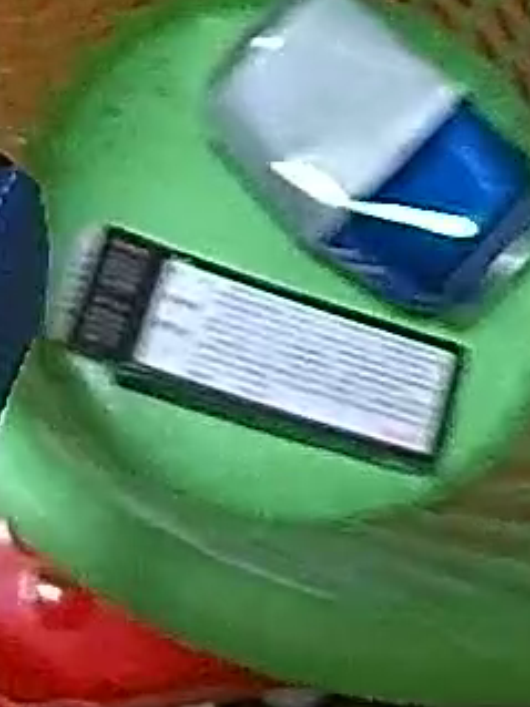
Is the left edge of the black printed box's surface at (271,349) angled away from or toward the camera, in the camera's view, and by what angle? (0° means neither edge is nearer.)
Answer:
Toward by 8 degrees
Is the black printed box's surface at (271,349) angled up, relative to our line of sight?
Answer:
Yes
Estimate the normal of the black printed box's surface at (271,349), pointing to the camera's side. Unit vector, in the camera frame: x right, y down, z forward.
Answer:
x=0.13, y=-0.18, z=-0.98
